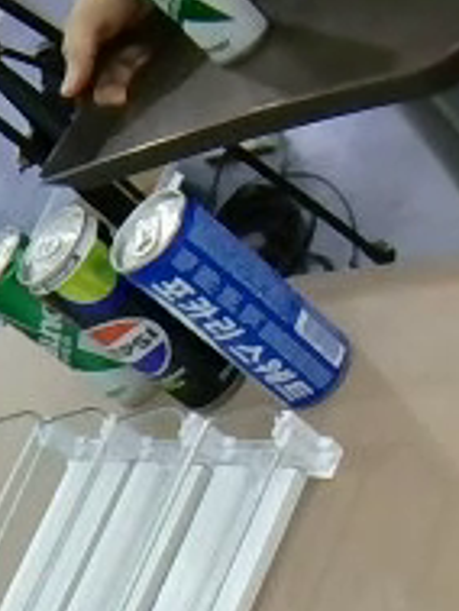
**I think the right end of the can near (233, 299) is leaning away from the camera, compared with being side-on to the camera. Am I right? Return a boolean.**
true

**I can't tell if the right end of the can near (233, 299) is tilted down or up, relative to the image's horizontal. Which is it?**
down

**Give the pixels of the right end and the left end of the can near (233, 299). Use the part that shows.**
(335, 386) and (128, 215)

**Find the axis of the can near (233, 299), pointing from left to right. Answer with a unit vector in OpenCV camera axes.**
(0.67, 0.55, 0.50)

